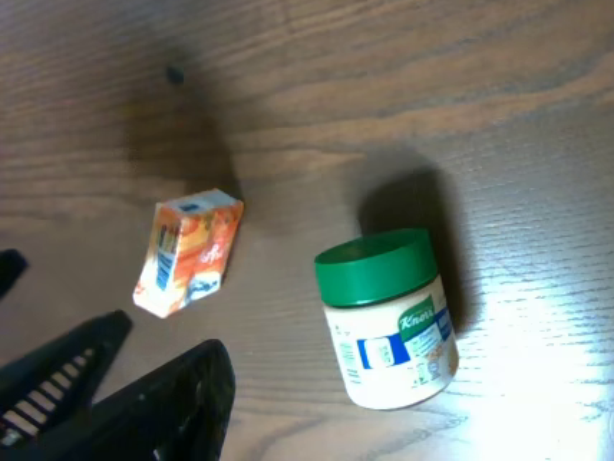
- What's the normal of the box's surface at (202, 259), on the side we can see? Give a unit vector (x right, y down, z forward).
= (0.76, 0.44, -0.48)
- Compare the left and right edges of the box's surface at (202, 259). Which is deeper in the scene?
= the right edge
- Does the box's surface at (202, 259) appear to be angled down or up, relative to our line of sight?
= down
